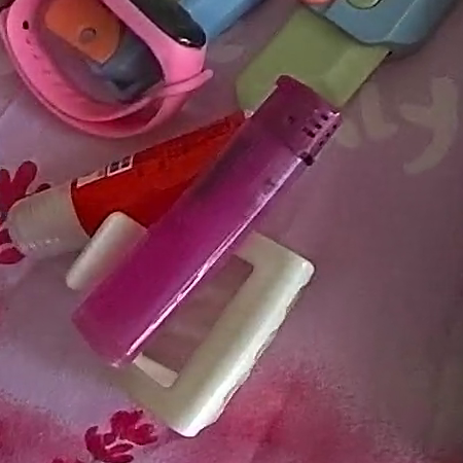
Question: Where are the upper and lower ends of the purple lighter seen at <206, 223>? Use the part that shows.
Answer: <320, 95> and <86, 344>

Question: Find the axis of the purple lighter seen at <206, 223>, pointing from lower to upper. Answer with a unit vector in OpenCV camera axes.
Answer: (0.66, -0.75, -0.08)

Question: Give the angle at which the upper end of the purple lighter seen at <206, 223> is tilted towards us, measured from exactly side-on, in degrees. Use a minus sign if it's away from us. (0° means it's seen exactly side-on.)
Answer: 6

